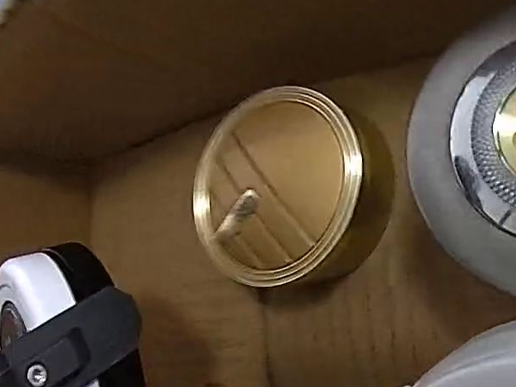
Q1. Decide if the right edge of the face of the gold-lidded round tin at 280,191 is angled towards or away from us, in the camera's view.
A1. towards us

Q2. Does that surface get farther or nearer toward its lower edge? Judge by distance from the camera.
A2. nearer

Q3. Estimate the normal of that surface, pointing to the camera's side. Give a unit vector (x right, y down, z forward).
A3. (-0.58, -0.12, -0.80)

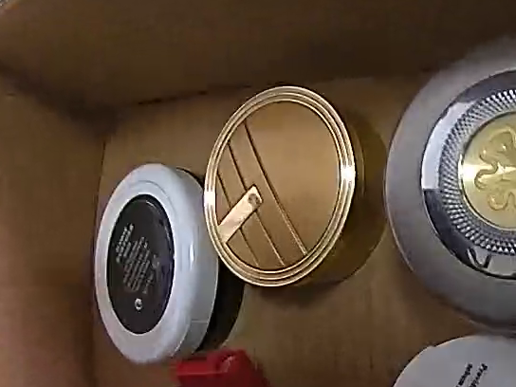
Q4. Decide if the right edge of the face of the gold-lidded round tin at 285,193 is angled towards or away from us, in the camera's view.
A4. towards us

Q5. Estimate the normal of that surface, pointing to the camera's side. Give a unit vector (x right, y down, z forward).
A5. (-0.59, -0.10, -0.80)

